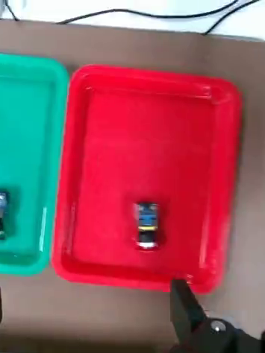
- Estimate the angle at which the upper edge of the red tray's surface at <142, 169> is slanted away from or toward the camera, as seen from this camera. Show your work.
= Normal (right, down, forward): x=0.10, y=-0.02, z=-0.99
Result: Away by 3°.
